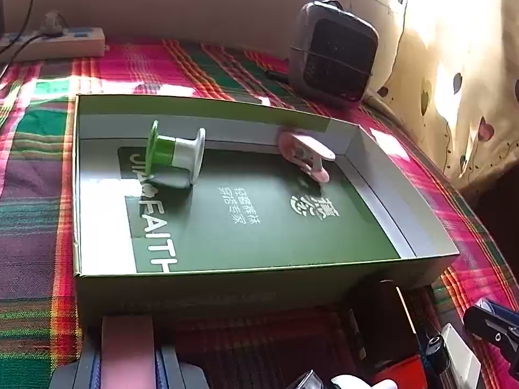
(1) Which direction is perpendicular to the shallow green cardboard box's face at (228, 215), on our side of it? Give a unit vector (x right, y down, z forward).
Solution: (0.35, -0.75, -0.57)
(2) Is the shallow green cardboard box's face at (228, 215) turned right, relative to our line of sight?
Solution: Yes
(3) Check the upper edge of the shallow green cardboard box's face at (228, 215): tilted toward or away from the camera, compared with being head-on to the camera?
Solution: Away from the camera
